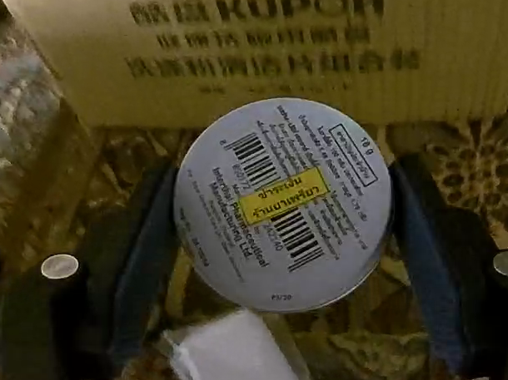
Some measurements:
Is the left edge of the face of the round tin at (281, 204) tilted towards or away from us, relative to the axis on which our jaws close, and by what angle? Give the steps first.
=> Normal (right, down, forward): [-0.19, -0.25, -0.95]
Line between the fingertips: [1.00, 0.01, -0.05]
Result: away from us by 8°
